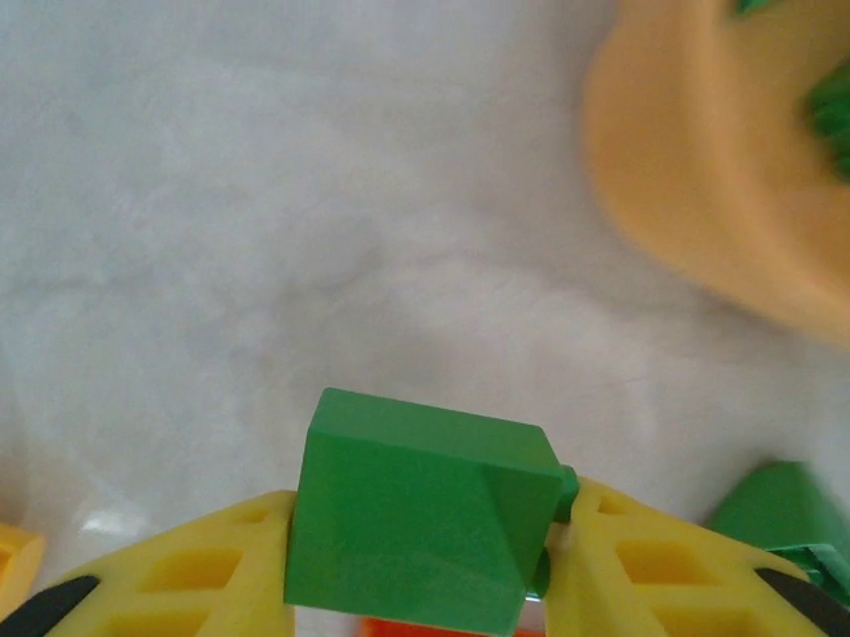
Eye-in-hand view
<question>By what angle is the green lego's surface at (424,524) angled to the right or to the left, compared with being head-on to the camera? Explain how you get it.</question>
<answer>Normal (right, down, forward): (0.04, 0.25, -0.97)
Result: Right by 3°.</answer>
